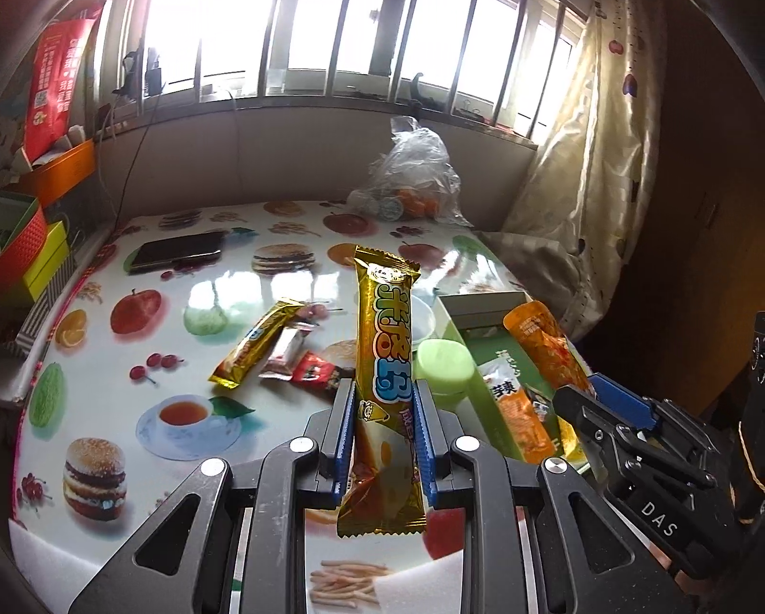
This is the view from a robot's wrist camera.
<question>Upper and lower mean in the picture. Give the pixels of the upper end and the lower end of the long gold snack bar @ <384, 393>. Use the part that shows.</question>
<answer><381, 247> and <386, 537></answer>
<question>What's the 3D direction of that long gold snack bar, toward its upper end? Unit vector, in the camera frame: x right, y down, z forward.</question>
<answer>x=-0.02, y=-0.85, z=0.52</answer>
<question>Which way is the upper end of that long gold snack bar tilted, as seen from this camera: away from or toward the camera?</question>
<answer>away from the camera</answer>
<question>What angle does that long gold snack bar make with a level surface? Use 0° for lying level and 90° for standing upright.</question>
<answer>16°</answer>
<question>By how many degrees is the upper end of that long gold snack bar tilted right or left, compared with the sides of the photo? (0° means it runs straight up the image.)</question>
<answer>1° left</answer>
